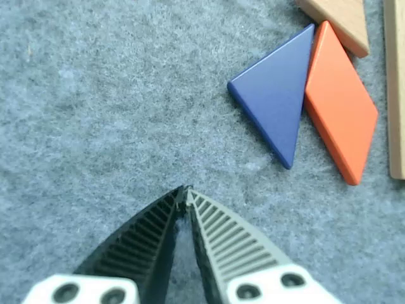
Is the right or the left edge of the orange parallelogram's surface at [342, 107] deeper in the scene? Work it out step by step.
Normal (right, down, forward): [0.07, -0.03, -1.00]
Result: The right edge
